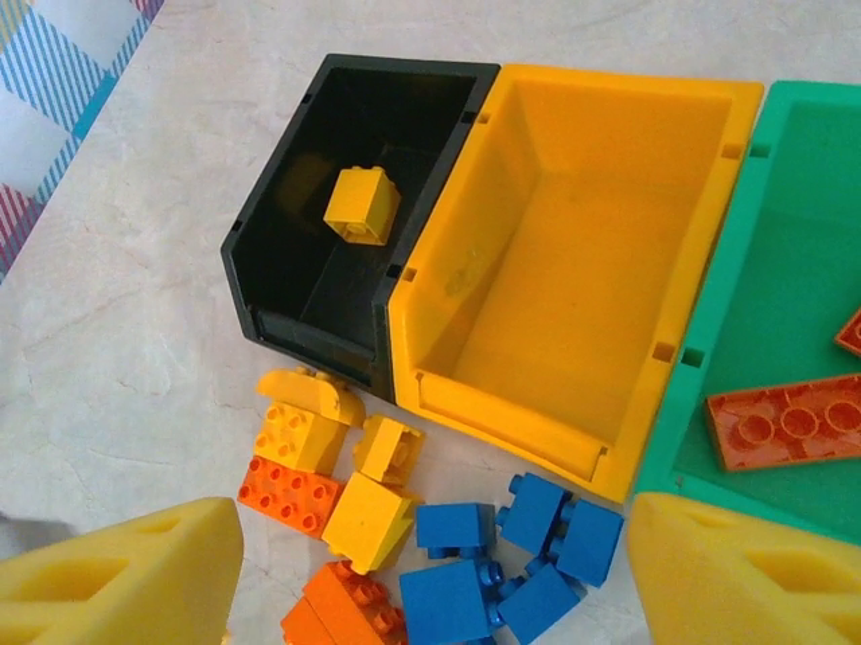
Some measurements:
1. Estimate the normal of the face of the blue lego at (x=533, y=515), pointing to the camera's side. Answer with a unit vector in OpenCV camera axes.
x=-0.37, y=-0.34, z=-0.86
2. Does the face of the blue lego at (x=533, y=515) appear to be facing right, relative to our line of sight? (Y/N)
N
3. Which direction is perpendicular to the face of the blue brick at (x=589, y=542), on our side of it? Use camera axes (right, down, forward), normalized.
x=-0.38, y=-0.33, z=-0.86
